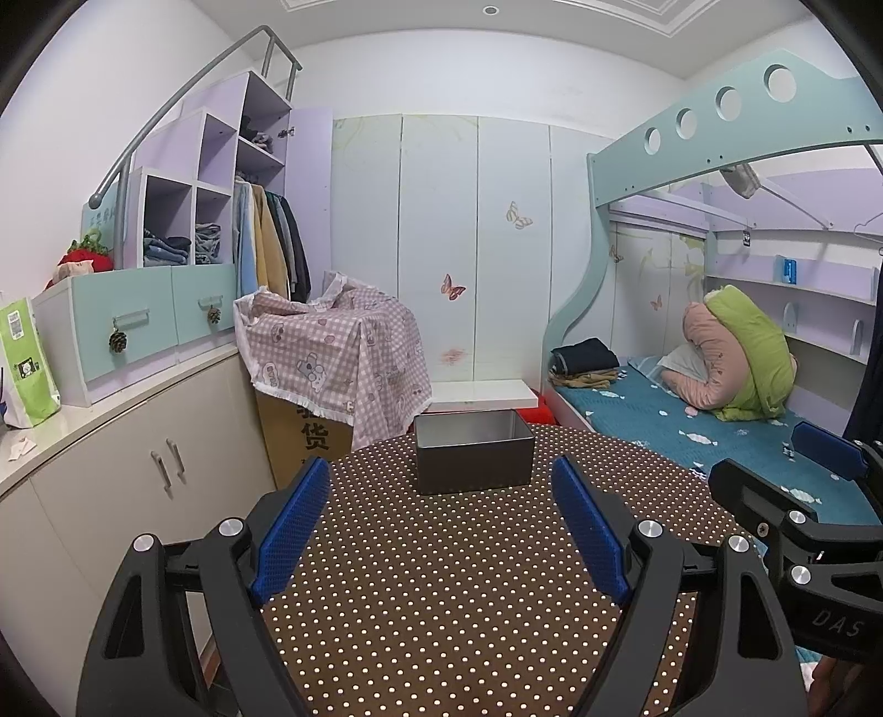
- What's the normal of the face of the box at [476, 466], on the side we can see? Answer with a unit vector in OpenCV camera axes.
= (0.11, 0.21, -0.97)
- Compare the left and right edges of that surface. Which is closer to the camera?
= the left edge
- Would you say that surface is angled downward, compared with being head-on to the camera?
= yes
